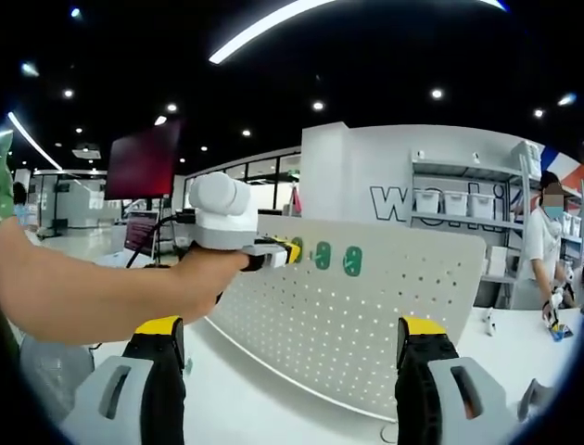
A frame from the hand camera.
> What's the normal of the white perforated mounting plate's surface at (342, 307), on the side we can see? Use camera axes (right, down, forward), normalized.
(-0.61, -0.01, -0.79)
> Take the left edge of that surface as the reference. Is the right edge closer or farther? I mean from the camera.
Closer
